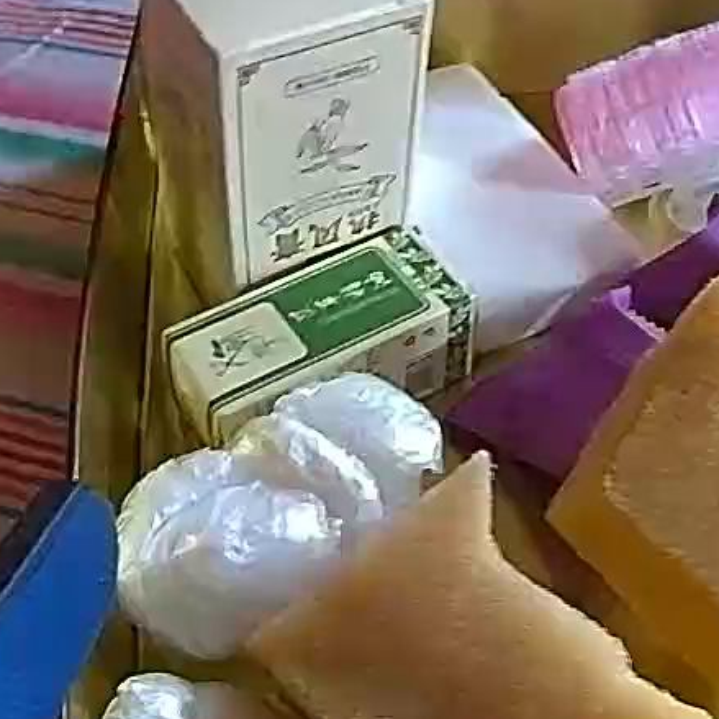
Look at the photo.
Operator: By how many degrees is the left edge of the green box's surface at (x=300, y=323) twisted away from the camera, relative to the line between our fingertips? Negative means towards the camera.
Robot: -4
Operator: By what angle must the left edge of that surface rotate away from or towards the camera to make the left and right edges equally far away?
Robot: Turn it towards the camera by 3°
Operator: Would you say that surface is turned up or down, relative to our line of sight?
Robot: Up
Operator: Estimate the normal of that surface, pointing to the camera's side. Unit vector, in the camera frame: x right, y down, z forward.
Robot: [0.00, -0.62, -0.78]
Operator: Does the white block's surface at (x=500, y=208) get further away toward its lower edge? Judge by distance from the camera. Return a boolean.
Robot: False
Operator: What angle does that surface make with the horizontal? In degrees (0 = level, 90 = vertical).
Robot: 2°
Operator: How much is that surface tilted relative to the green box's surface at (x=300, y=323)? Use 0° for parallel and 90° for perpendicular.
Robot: 4°
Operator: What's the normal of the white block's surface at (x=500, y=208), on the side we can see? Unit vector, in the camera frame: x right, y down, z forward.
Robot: [0.02, -0.57, -0.82]
